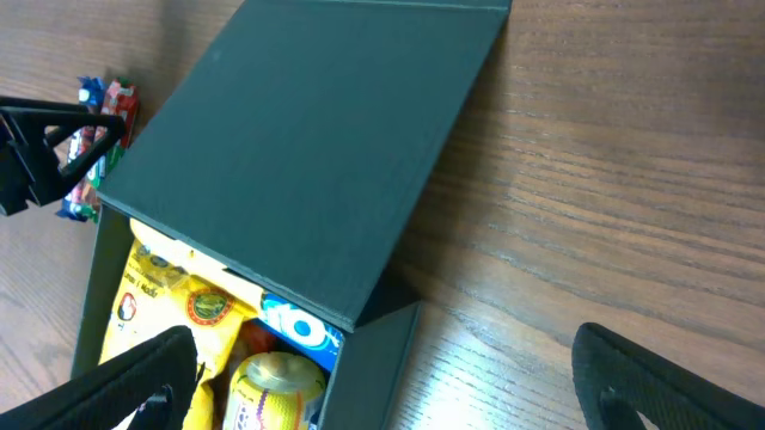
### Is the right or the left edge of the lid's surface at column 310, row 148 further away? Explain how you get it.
Normal (right, down, forward): [-0.29, -0.43, -0.86]
Result: Left.

